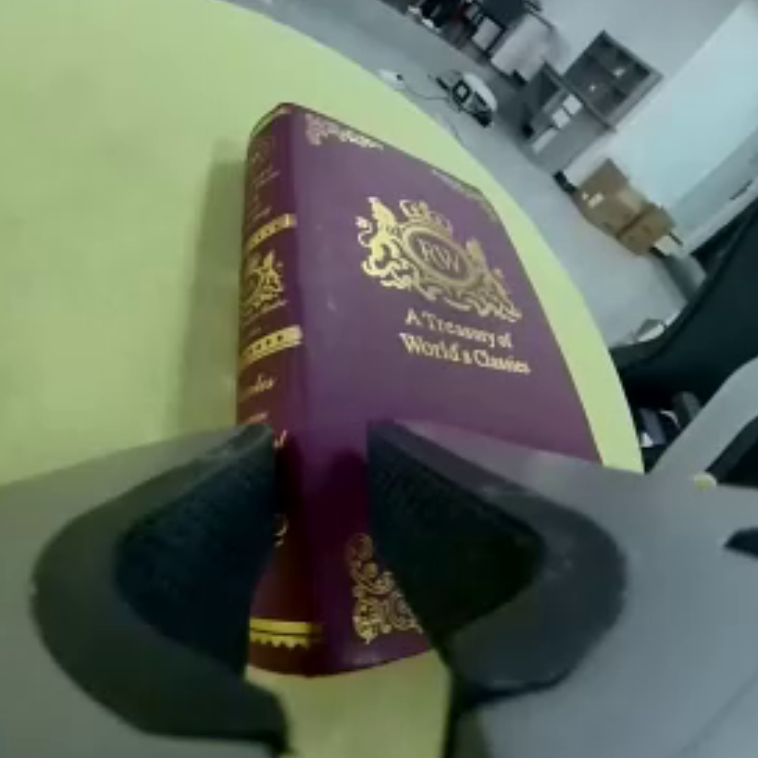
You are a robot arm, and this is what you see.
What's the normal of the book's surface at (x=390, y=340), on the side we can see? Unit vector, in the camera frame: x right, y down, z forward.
[0.59, -0.36, -0.72]
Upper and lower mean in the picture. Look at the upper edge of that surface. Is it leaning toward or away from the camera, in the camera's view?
Away from the camera
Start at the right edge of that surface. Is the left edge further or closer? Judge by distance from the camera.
Closer
